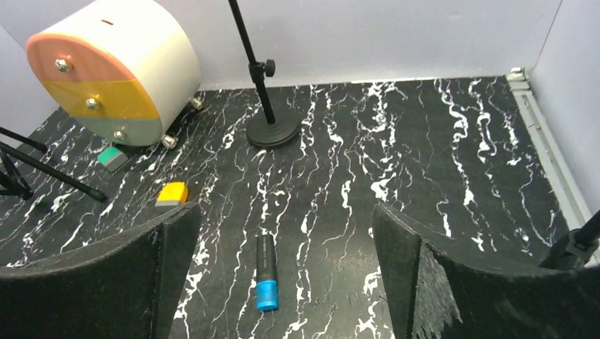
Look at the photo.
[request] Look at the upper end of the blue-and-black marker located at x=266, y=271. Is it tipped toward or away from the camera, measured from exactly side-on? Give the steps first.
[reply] Ends: upper x=264, y=233; lower x=267, y=311
Axis, lower to upper (right, down, forward): x=-0.11, y=-0.70, z=0.70
Result: away
